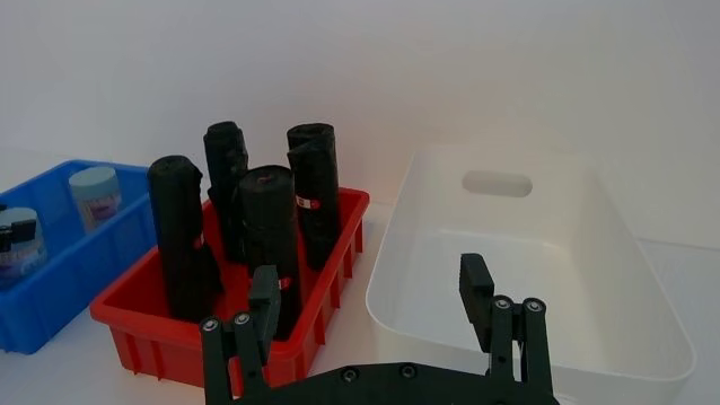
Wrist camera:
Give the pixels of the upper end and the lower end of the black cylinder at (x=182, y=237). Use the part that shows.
(x=168, y=156) and (x=196, y=322)
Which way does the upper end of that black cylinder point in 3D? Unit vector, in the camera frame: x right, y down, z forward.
(0.02, -0.85, -0.52)
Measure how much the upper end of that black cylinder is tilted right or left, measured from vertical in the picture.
Left by 9°.
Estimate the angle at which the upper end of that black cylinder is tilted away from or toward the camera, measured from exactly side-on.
Toward by 35°.
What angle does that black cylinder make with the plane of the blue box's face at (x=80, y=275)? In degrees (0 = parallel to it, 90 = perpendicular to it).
3°.
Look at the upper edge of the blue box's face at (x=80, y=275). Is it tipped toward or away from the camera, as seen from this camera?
Toward.
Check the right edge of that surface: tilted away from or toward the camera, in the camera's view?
Away.
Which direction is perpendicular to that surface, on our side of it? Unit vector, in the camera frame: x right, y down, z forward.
(0.97, 0.18, -0.17)
